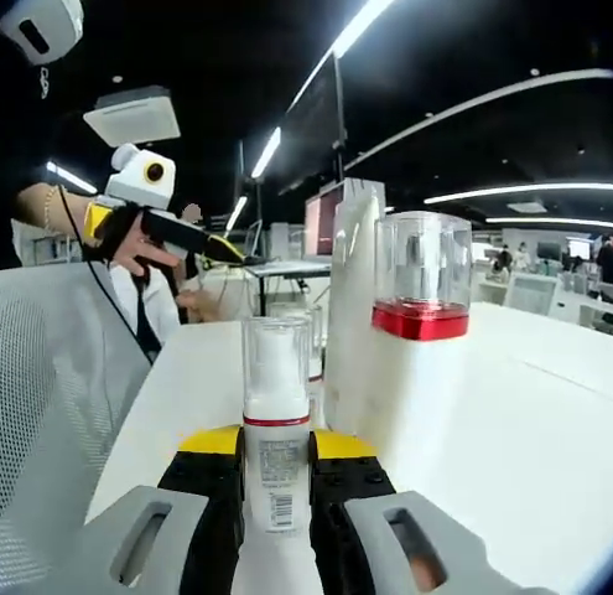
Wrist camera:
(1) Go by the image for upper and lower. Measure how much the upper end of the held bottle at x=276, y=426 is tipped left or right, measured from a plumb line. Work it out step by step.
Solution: Ends: upper x=274, y=316; lower x=279, y=534
Axis, lower to upper (right, down, forward): x=-0.02, y=-1.00, z=0.00
Up: x=0.01, y=-0.99, z=-0.13
Result: 0°
